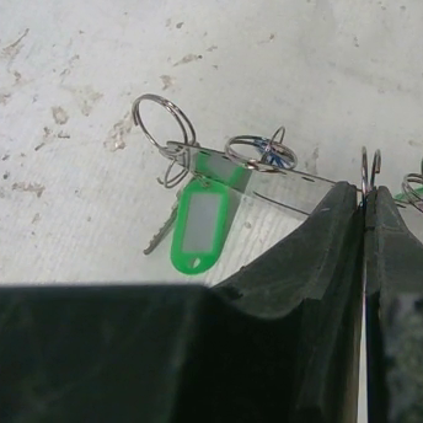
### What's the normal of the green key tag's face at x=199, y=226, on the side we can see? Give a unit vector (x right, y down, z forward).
[-0.22, -0.12, -0.97]

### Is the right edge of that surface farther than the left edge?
no

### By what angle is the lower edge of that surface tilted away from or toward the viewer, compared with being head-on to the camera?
5° toward

